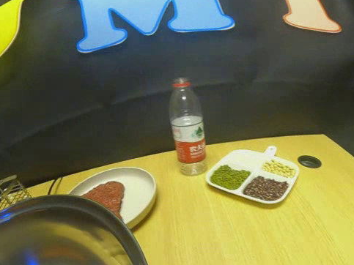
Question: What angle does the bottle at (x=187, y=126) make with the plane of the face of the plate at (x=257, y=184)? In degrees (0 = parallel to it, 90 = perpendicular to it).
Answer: 77 degrees

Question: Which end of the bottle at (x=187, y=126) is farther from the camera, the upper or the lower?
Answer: lower

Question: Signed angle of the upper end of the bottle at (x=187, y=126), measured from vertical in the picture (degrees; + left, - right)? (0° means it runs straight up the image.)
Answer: 9

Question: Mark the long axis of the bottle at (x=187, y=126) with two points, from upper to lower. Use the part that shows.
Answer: (x=179, y=77) and (x=194, y=175)

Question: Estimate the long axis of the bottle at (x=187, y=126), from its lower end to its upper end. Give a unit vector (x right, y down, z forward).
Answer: x=-0.15, y=-0.97, z=-0.21

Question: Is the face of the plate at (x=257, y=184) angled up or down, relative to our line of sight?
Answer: up

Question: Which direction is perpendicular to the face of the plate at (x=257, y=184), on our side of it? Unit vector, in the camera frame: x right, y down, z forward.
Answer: x=-0.20, y=-0.89, z=-0.41

